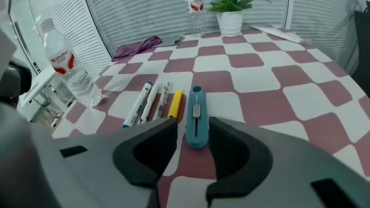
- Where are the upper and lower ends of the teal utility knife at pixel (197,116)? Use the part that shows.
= (198,86) and (196,148)
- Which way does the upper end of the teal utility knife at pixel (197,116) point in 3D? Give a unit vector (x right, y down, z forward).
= x=0.10, y=-0.85, z=0.52
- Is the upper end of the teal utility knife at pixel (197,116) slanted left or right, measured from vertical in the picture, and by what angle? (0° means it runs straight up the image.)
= 2 deg right
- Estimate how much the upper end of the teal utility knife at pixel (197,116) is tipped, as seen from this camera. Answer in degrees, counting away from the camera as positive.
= 28
